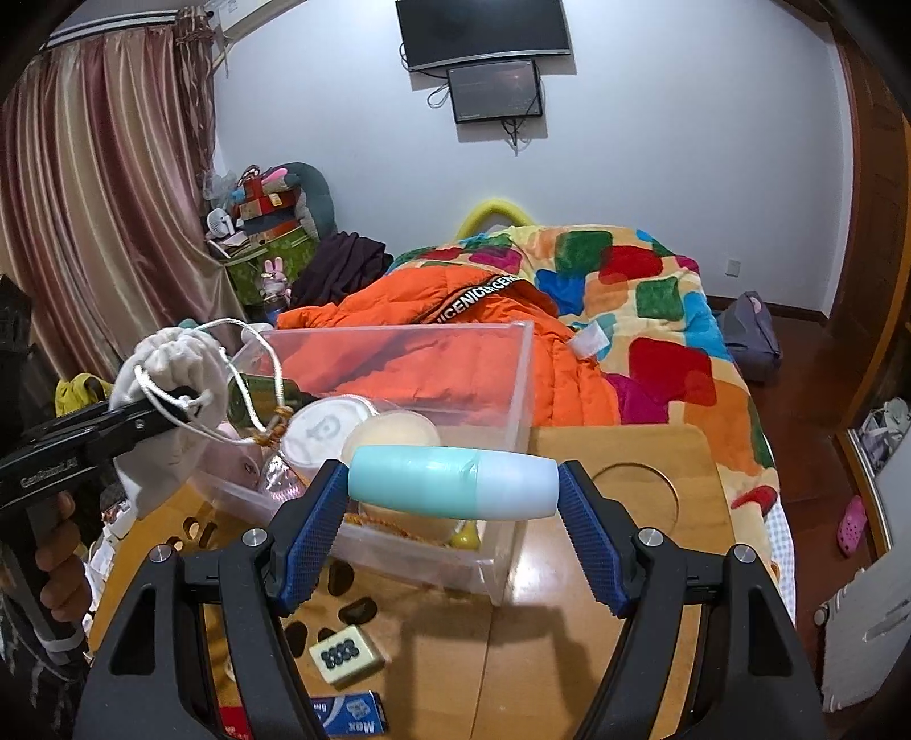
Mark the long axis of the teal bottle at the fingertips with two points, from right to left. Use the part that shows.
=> (x=559, y=489) and (x=346, y=471)
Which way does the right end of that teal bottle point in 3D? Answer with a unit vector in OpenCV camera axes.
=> x=0.99, y=0.06, z=-0.08
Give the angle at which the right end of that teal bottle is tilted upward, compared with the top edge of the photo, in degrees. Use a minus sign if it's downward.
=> -5
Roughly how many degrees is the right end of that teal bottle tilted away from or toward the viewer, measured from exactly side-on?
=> Toward the viewer by 4°
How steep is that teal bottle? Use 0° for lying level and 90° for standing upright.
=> 8°
